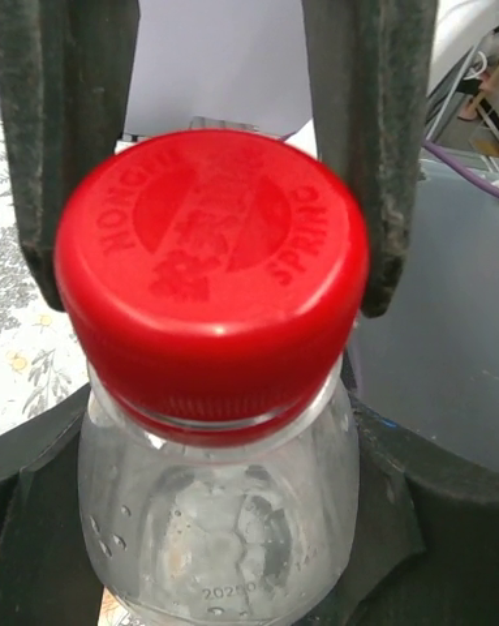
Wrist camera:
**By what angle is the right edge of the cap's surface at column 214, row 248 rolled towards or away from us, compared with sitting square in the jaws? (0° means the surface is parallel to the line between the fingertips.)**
1° away

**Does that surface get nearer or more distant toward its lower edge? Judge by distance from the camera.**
nearer

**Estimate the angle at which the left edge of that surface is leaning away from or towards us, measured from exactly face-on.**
1° towards

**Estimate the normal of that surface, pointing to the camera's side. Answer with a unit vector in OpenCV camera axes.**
(0.07, -0.52, -0.85)

